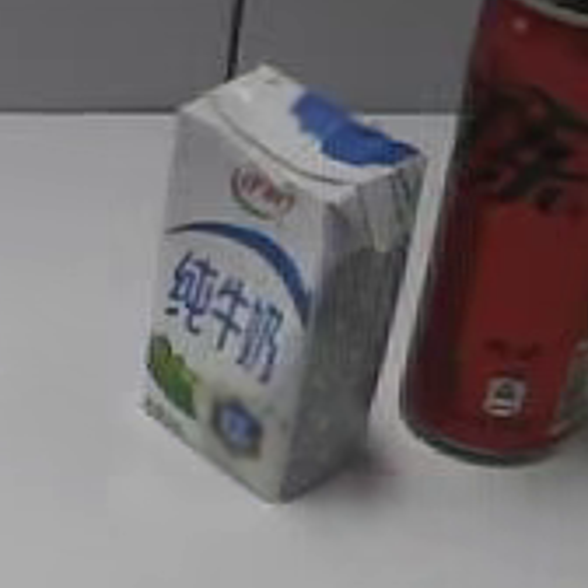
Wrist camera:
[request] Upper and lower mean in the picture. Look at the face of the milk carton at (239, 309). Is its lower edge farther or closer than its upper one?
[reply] Farther
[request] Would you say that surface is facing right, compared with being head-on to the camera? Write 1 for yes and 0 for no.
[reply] 0
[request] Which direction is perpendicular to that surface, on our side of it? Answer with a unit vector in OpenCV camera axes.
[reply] [-0.69, 0.32, -0.65]
